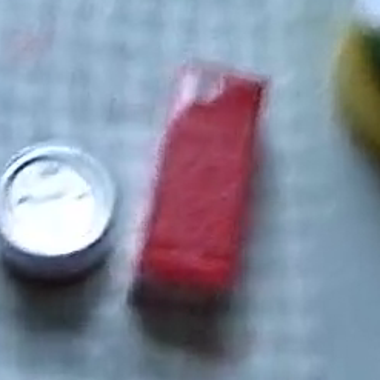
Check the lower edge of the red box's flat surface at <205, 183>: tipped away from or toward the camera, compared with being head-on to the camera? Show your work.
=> Normal (right, down, forward): x=0.16, y=-0.37, z=-0.92
Result: Toward.
